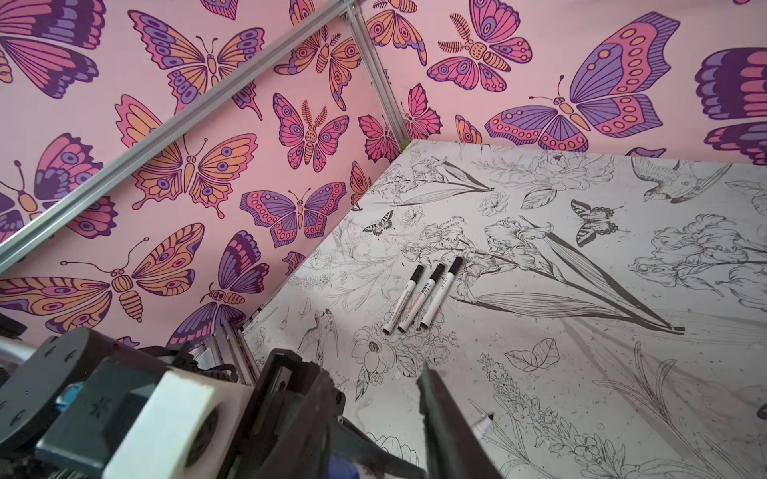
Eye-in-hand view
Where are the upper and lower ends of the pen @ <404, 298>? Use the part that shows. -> <421, 265> and <385, 333>
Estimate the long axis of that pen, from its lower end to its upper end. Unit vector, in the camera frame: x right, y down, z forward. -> (0.51, -0.76, 0.42)
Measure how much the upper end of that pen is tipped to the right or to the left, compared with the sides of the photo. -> to the right by 28°
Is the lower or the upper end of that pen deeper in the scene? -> the upper end
